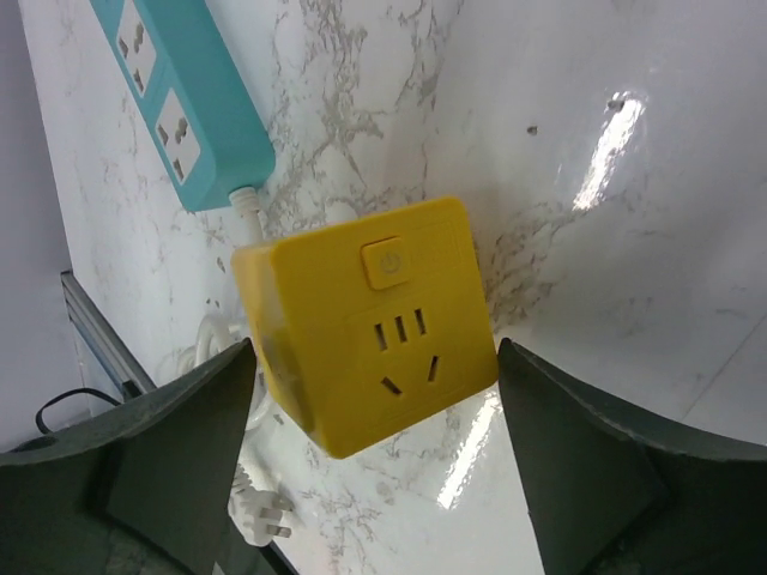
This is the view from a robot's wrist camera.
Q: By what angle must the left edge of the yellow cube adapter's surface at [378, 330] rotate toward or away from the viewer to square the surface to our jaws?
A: turn it 21° away from the viewer
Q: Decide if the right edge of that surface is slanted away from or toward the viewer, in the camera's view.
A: away
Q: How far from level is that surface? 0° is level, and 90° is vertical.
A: 66°
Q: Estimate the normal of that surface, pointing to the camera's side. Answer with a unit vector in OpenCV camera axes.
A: x=0.36, y=0.07, z=-0.93
